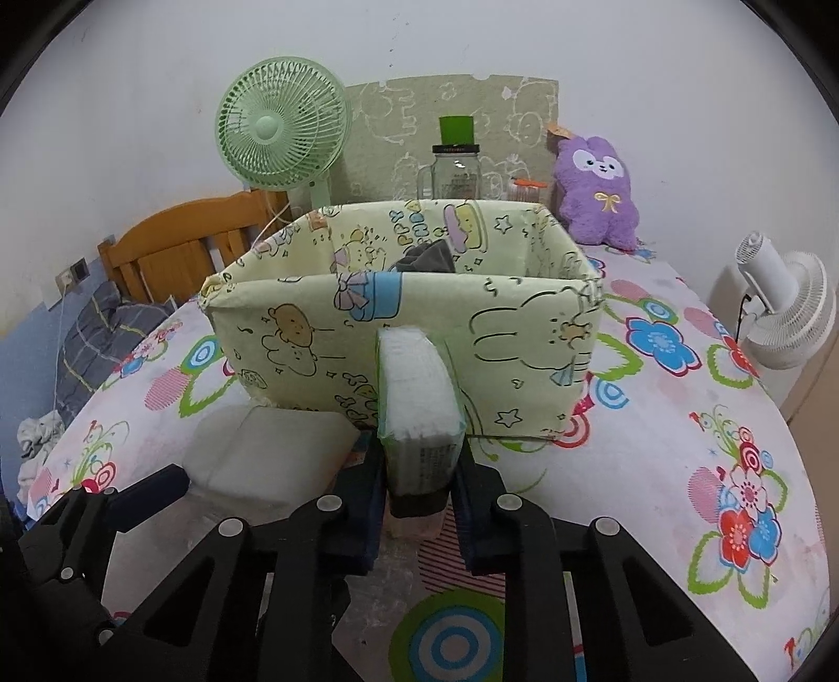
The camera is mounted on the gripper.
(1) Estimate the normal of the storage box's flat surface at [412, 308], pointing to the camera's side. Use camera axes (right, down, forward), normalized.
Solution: [-0.14, 0.60, -0.79]
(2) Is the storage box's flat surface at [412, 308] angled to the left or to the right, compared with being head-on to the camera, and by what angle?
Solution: Left by 10°
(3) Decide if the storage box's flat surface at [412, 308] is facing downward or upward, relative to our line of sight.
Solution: Down
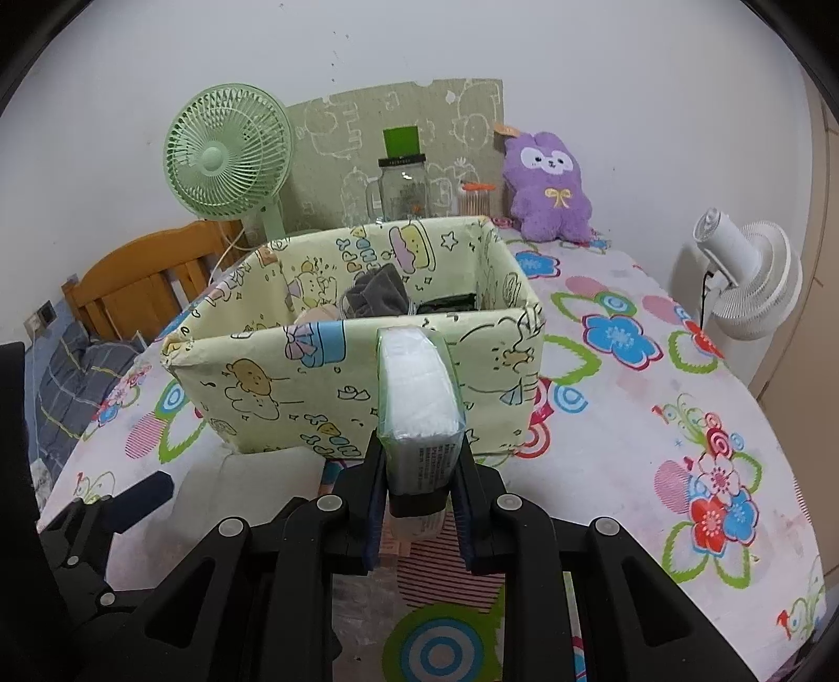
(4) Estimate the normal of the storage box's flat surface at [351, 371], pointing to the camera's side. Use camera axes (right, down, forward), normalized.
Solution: [0.00, 0.59, -0.81]
